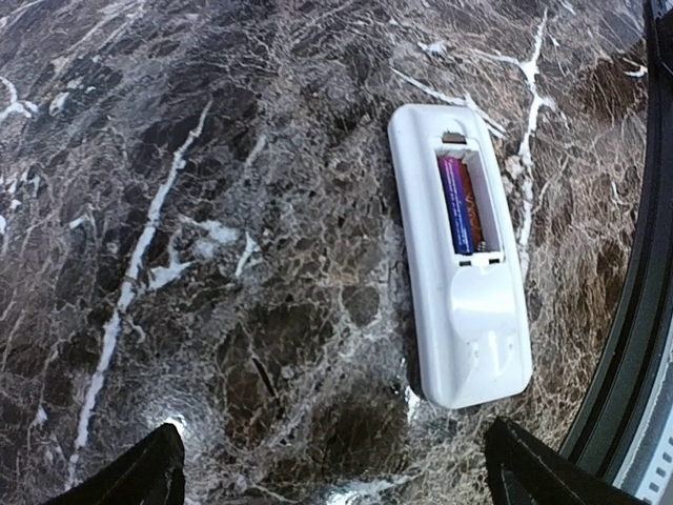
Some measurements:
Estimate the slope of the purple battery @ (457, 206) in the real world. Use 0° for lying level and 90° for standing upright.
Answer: 1°
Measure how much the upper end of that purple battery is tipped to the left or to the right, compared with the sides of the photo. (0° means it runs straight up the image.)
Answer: To the left by 11°
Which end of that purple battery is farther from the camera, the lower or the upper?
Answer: The upper end
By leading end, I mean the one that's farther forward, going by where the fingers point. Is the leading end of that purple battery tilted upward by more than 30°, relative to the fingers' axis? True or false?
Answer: True
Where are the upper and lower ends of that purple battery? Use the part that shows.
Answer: (446, 157) and (465, 255)
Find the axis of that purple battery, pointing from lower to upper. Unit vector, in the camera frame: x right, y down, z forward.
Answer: x=-0.08, y=-0.97, z=0.24
